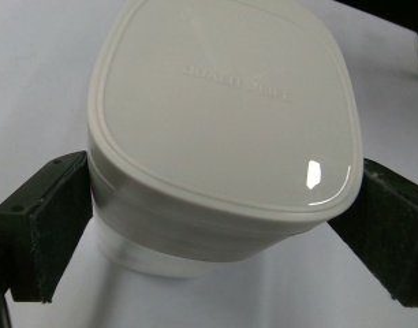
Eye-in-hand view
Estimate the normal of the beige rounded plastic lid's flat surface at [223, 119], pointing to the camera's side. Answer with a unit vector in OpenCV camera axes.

(0.26, -0.40, -0.88)

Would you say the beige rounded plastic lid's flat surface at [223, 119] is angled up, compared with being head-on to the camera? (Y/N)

Y

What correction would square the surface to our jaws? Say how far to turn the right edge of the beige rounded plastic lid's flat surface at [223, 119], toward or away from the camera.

turn it toward the camera by 10 deg

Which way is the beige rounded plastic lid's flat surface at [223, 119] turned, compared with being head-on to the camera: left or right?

right

